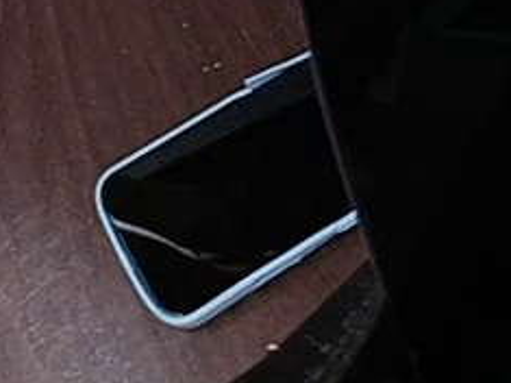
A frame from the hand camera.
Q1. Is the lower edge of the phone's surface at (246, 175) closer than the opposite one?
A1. Yes

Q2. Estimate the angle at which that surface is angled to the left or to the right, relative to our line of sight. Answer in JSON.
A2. {"direction": "left", "degrees": 13}

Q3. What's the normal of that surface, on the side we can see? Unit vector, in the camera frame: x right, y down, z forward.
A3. x=-0.20, y=-0.31, z=-0.93

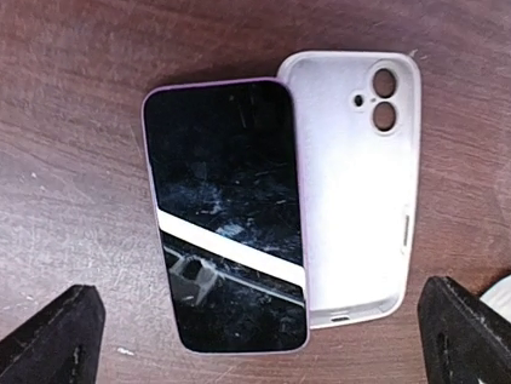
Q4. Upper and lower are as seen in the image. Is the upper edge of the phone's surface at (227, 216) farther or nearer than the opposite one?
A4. Nearer

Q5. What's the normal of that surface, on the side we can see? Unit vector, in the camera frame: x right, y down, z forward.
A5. x=0.00, y=0.29, z=-0.96

